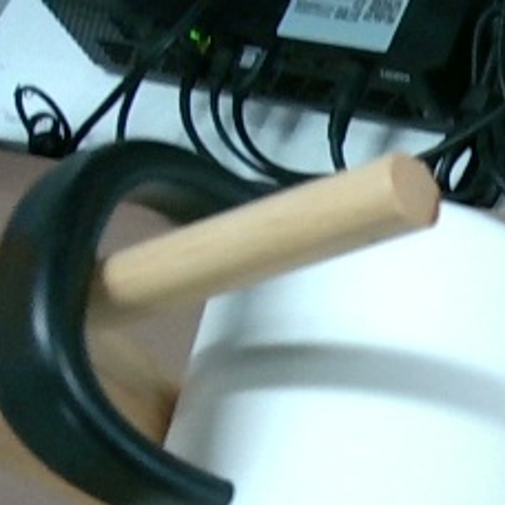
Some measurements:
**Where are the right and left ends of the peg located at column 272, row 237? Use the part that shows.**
column 434, row 179 and column 91, row 301

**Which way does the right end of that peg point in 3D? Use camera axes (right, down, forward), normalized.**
(0.71, -0.31, -0.63)

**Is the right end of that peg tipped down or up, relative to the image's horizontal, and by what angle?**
20° up.

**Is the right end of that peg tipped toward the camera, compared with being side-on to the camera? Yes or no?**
Yes.

